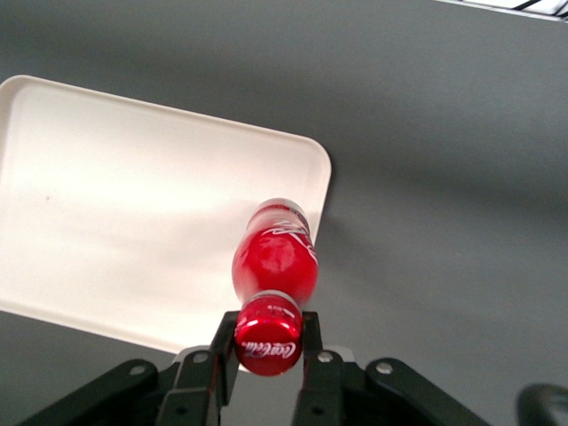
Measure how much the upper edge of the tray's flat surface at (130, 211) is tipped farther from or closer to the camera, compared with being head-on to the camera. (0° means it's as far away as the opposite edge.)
closer to the camera by 4 degrees

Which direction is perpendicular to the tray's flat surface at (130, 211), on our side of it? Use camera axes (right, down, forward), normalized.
[-0.05, 0.06, -1.00]

